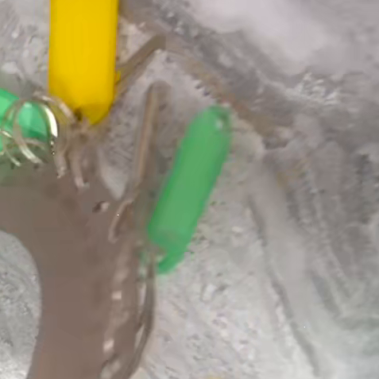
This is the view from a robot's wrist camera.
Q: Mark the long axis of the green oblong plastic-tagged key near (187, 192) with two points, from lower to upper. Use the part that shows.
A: (156, 271) and (220, 106)
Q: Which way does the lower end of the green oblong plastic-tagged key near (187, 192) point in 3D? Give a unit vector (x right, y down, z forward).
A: [-0.35, 0.91, -0.20]
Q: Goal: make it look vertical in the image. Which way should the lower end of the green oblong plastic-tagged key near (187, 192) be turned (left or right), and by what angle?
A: Turn it right by 21°.
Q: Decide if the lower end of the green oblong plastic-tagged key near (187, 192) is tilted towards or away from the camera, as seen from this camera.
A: Towards.
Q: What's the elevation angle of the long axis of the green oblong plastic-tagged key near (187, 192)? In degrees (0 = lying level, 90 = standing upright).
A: 14°.
